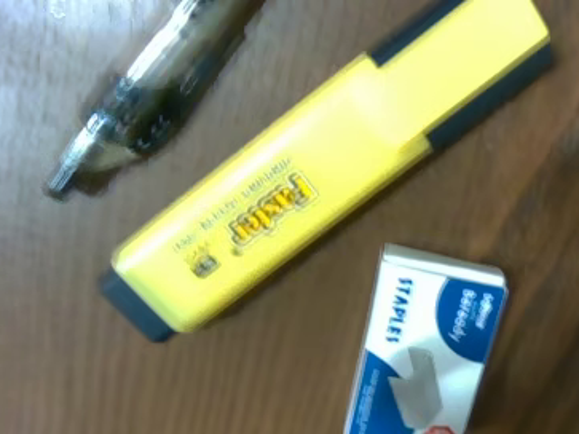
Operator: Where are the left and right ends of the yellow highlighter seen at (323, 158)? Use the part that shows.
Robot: (120, 311) and (532, 4)
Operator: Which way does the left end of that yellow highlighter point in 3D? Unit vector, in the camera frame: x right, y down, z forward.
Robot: [-0.77, 0.58, 0.27]
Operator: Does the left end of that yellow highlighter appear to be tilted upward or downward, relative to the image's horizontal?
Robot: Downward.
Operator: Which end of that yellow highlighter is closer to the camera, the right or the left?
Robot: The right end.
